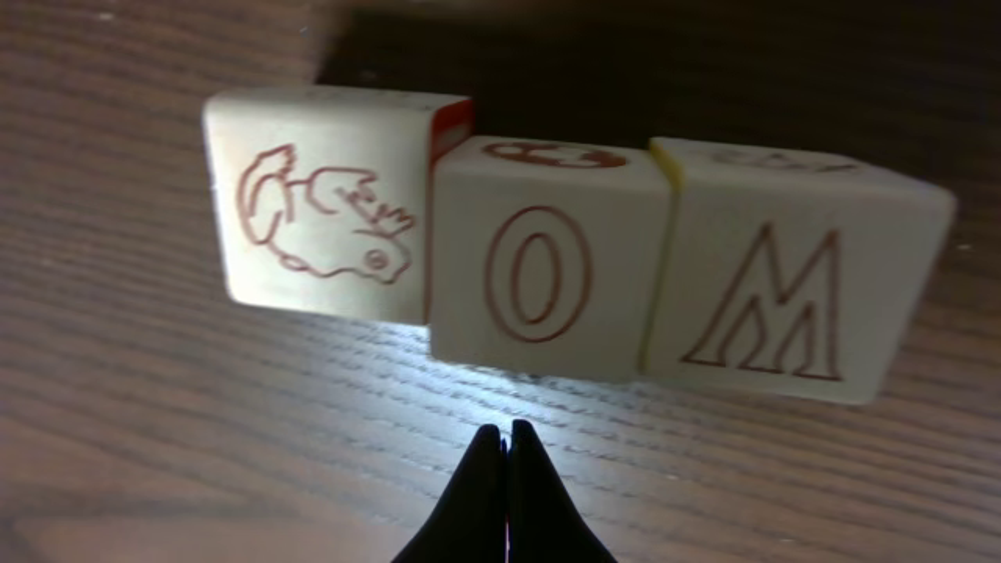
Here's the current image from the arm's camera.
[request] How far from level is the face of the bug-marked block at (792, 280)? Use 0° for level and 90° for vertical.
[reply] 2 degrees
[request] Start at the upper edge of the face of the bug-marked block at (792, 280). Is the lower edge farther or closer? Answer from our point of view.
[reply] farther
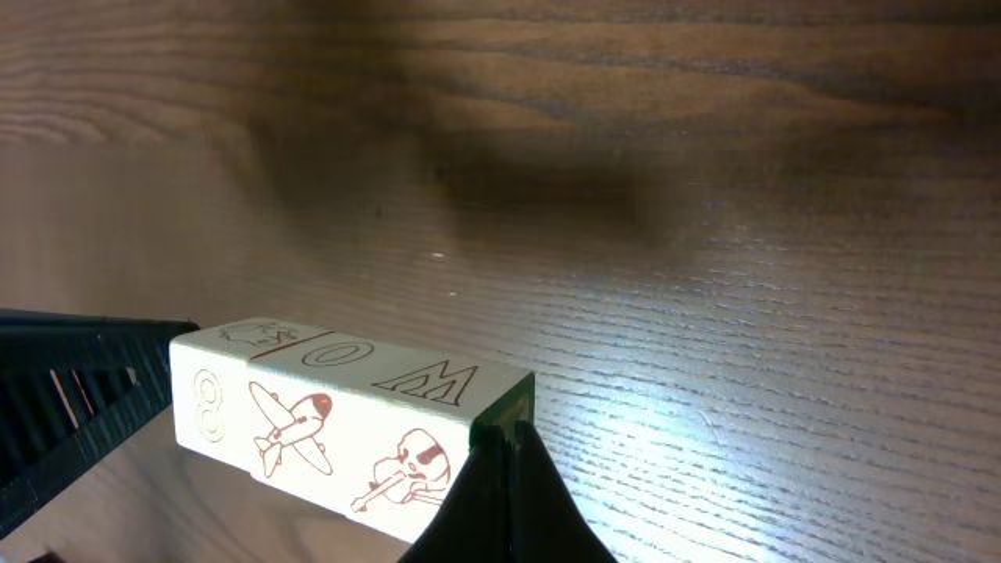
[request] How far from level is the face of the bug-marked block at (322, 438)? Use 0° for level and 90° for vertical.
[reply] 4 degrees
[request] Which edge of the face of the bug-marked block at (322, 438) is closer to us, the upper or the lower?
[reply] the upper edge
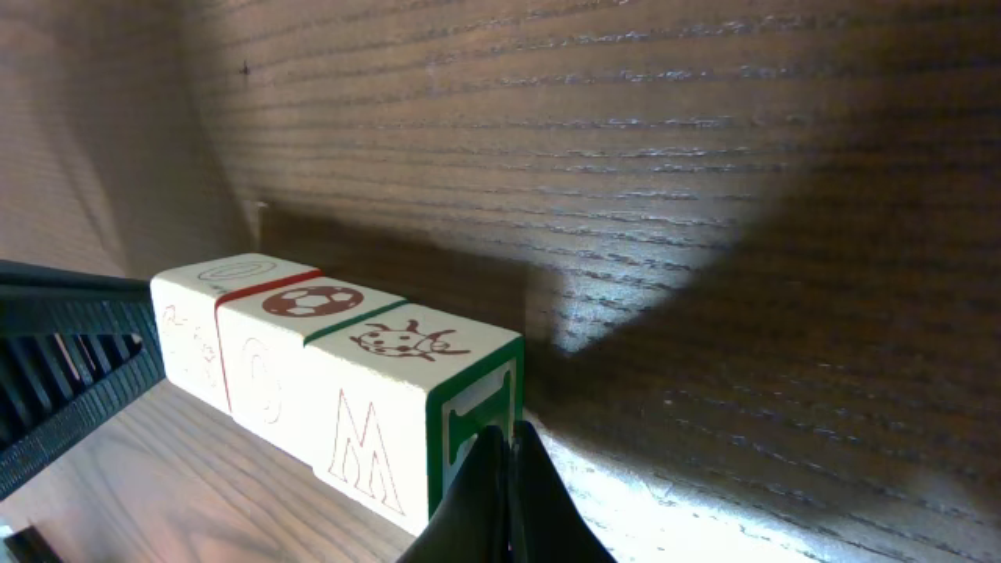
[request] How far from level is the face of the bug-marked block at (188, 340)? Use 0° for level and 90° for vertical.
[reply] 2 degrees
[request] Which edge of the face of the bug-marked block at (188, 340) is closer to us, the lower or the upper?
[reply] the upper edge
